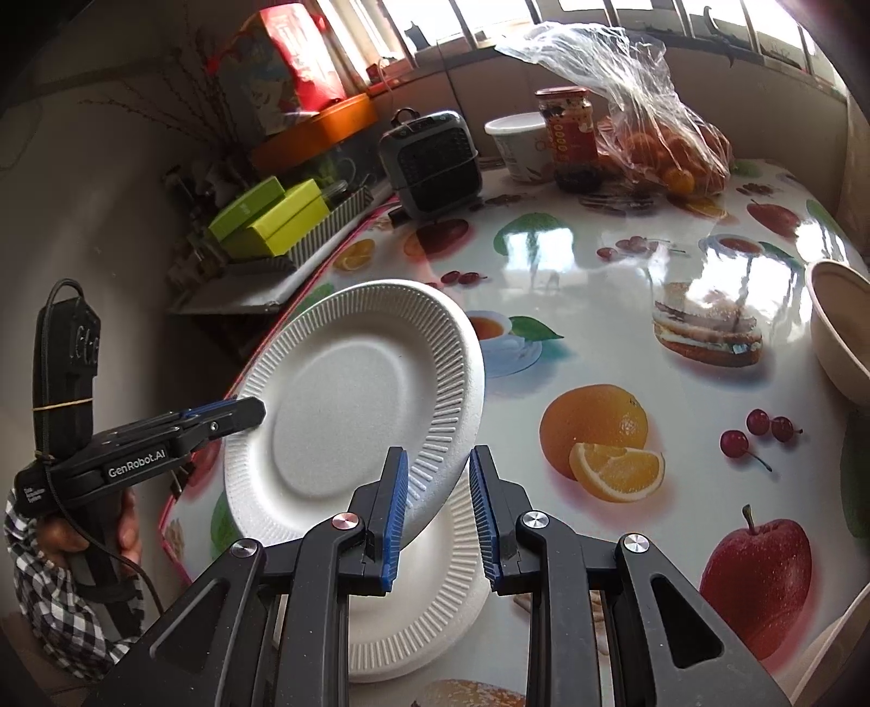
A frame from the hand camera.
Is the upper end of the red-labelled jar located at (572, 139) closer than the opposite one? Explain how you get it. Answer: Ends: upper (560, 86); lower (580, 193)
Axis, lower to upper (right, down, forward): (-0.33, -0.65, -0.69)
Result: yep
